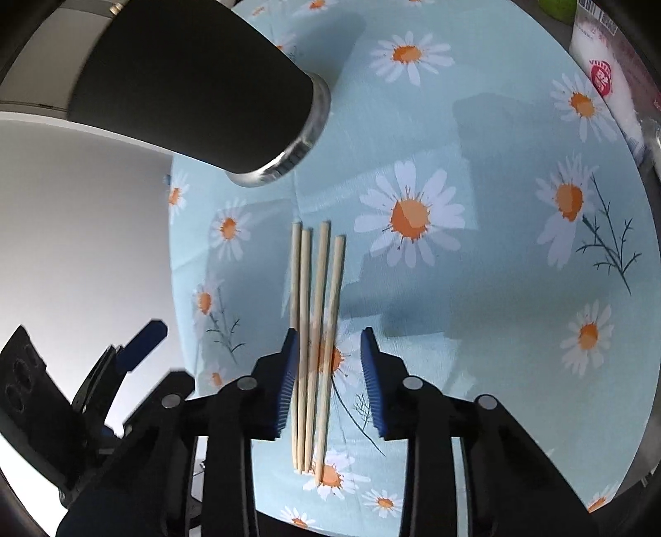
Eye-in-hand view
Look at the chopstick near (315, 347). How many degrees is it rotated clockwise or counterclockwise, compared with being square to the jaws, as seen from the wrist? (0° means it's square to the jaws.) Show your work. Ends: upper (325, 221); lower (306, 472)
Axis, lower to upper (right, down, forward): [0.08, -1.00, 0.01]
Fingers: [-0.01, -0.23, 0.97]
Result: CW by 5°
